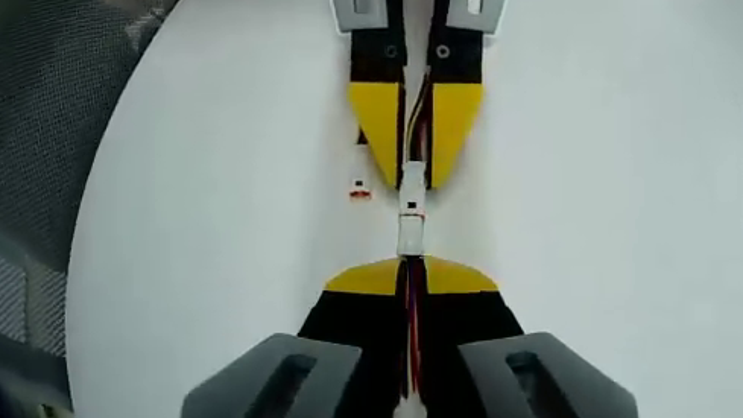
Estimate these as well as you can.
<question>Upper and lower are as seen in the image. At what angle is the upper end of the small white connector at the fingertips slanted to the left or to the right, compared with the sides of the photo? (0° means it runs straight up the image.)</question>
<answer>3° right</answer>
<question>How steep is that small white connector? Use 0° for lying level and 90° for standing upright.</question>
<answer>14°</answer>
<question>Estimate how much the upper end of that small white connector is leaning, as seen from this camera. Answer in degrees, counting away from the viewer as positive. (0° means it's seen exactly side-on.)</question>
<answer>5</answer>
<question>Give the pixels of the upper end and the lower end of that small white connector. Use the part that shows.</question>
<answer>x=414, y=162 and x=410, y=255</answer>
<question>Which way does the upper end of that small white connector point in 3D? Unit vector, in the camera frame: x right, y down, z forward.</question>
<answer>(0.07, -0.99, 0.07)</answer>
